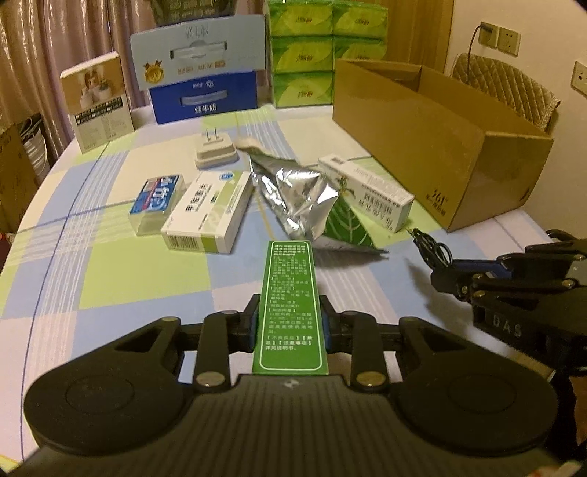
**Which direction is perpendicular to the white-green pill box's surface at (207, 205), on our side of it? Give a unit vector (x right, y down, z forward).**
x=0.01, y=-0.72, z=-0.69

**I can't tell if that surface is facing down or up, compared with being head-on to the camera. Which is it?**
Up

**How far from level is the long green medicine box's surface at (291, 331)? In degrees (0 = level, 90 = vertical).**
15°

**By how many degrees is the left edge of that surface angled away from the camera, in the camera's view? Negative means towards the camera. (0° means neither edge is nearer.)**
2

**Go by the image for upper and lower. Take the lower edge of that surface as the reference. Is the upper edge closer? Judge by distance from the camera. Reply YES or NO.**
NO

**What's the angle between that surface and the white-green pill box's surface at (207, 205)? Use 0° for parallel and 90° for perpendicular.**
12°

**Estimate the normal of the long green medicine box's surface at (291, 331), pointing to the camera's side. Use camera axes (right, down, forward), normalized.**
x=-0.02, y=-0.85, z=-0.52

